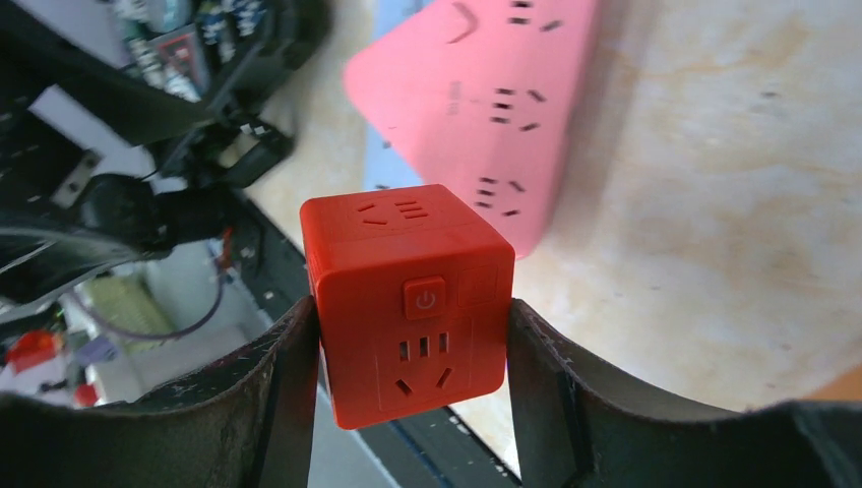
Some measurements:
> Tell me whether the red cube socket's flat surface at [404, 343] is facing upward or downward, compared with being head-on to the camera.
down
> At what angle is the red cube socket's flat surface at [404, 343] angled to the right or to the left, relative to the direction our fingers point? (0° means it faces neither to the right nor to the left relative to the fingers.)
17 degrees right
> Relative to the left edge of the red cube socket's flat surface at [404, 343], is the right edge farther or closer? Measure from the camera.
farther
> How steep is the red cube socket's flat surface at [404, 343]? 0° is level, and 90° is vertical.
60 degrees
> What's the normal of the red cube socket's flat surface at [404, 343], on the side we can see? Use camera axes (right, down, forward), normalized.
(0.28, 0.39, -0.88)
